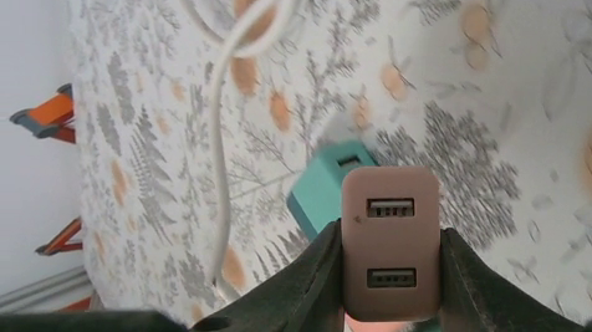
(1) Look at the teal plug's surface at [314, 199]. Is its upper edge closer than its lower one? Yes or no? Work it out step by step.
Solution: Normal (right, down, forward): x=-0.80, y=0.24, z=-0.55
Result: yes
